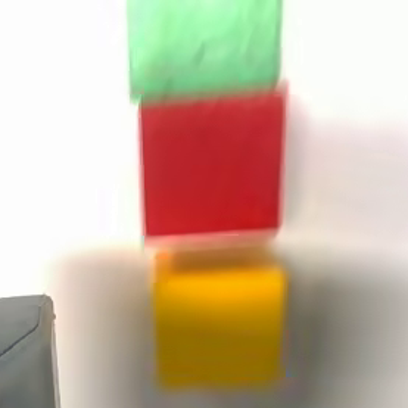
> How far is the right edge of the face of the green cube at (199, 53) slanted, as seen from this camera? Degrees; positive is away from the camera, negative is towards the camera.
2
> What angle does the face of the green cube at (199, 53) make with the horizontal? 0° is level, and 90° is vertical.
2 degrees
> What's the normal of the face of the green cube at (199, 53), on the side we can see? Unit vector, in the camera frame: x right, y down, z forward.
x=0.05, y=0.17, z=-0.98
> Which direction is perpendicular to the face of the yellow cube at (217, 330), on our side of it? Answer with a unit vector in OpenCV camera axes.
x=0.05, y=0.15, z=-0.99
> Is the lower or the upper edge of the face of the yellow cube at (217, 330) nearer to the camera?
the upper edge
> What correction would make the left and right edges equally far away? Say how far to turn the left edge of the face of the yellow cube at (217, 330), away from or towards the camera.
turn it away from the camera by 4 degrees
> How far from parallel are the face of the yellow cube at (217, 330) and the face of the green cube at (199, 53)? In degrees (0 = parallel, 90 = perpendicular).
1 degree
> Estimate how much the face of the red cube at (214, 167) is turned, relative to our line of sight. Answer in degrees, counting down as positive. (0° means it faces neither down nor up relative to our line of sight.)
6
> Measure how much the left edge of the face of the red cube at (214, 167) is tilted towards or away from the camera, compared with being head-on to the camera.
towards the camera by 4 degrees
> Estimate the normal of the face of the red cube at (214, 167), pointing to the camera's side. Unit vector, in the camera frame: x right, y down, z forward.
x=0.06, y=0.17, z=-0.98
